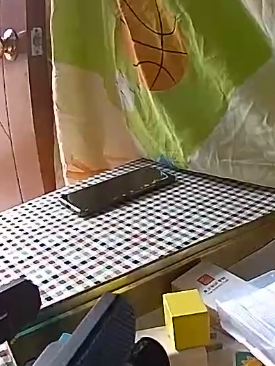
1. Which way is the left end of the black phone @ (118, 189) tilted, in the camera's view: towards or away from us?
Towards
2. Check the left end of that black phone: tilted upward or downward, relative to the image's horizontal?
Down
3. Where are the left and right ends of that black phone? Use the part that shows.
(64, 209) and (172, 170)
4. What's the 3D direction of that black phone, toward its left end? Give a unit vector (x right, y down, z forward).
(-0.83, 0.29, -0.48)
